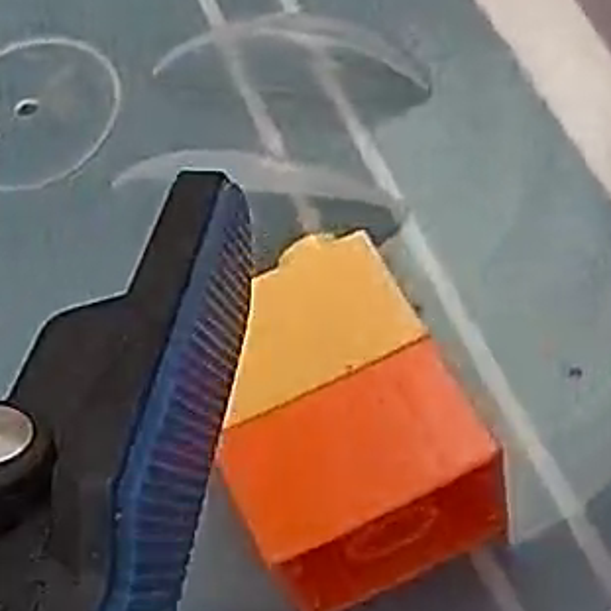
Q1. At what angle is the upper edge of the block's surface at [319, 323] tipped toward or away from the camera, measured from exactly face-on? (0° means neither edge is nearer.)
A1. Away by 29 degrees

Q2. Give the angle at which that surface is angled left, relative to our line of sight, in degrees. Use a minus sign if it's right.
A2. 11

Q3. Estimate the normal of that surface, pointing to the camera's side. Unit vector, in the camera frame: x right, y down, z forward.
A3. x=-0.17, y=-0.49, z=-0.86

